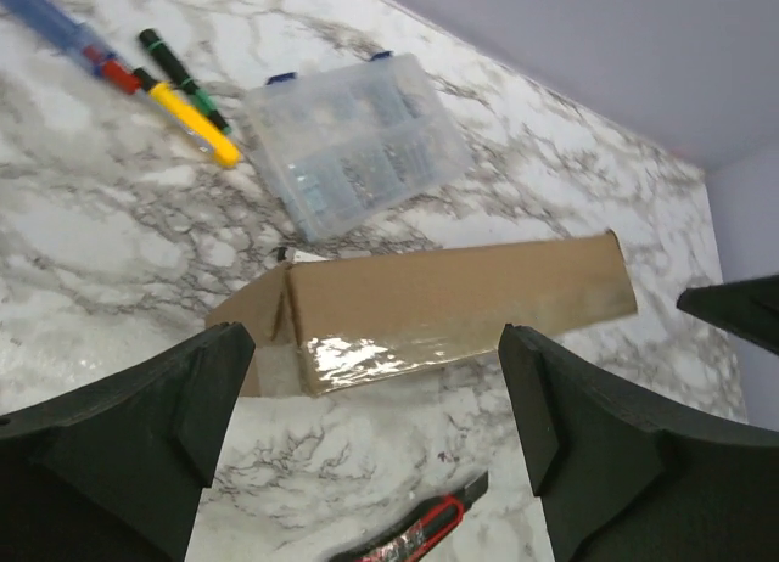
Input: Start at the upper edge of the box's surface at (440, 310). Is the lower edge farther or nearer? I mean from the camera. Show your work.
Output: Normal (right, down, forward): [0.50, -0.25, -0.83]
Result: Nearer
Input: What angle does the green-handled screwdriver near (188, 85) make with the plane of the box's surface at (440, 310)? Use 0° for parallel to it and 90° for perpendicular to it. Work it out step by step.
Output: Ends: upper (142, 31); lower (229, 133)
Axis, lower to upper (right, down, forward): [-0.63, -0.75, -0.21]
Other normal: [0.50, -0.25, -0.83]
Result: 3 degrees
